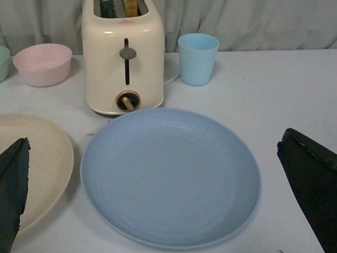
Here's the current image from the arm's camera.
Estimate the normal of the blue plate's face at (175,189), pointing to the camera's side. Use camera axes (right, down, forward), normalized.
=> (0.06, -0.76, -0.65)
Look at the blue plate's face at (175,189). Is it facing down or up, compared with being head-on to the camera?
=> up
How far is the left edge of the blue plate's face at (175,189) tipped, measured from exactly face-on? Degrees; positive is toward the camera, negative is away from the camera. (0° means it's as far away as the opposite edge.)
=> 6
